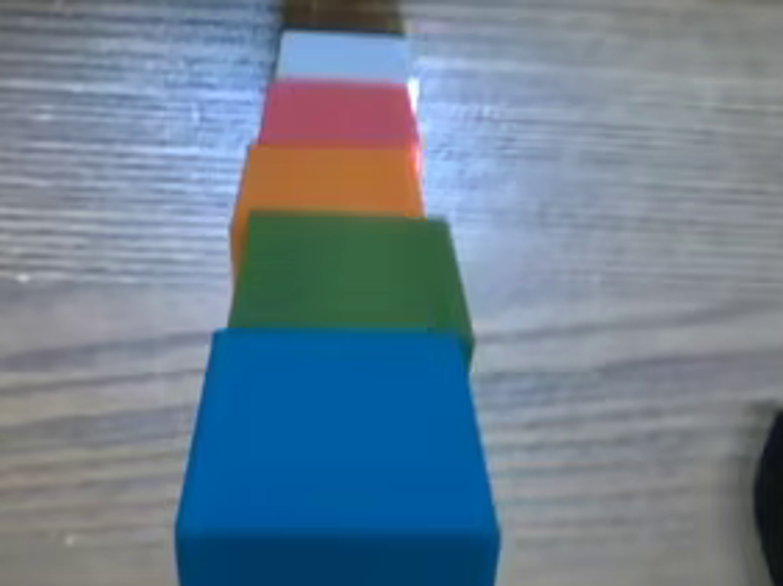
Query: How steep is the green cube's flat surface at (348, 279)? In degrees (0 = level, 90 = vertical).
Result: 86 degrees
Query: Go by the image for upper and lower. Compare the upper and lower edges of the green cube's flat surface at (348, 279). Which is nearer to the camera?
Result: The lower edge
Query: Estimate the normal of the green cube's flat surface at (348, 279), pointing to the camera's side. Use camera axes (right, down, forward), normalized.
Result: (0.08, -0.81, -0.59)
